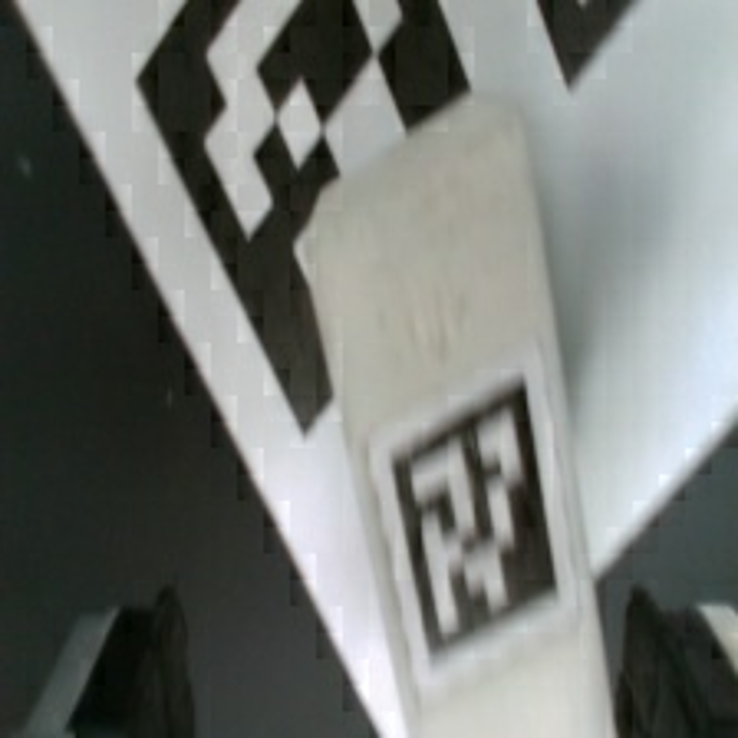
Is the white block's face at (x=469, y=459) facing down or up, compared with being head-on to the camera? Down.
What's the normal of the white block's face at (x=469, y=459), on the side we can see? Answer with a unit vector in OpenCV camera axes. x=-0.01, y=0.26, z=-0.96
